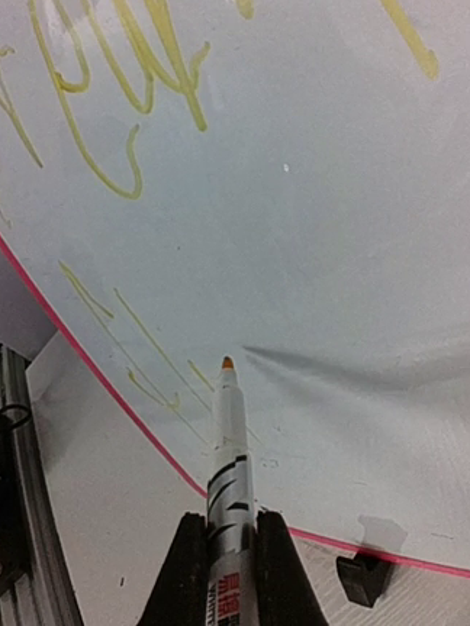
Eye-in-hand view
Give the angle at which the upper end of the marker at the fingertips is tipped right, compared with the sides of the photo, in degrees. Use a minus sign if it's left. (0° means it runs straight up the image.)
-2
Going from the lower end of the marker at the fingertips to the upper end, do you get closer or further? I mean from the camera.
Further
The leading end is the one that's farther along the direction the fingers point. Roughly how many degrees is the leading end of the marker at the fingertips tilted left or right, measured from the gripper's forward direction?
Left by 1°
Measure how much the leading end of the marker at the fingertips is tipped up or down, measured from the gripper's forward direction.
0°
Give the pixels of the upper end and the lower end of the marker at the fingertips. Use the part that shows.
(x=228, y=357) and (x=235, y=625)
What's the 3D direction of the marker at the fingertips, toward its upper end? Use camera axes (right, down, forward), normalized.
x=-0.03, y=-0.50, z=0.87
